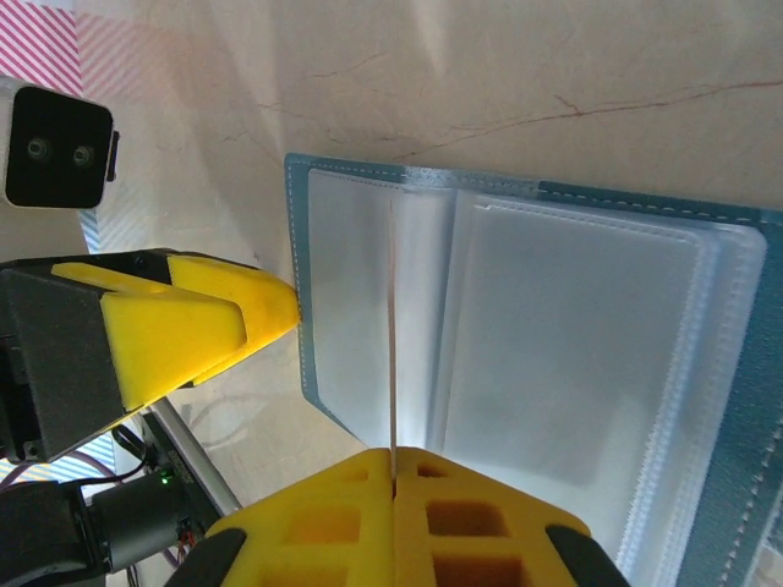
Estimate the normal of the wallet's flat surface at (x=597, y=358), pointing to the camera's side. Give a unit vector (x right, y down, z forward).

x=-0.73, y=0.16, z=-0.67

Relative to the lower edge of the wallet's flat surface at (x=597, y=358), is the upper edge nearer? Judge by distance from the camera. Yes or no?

yes

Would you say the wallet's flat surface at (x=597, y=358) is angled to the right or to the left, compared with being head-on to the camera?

left

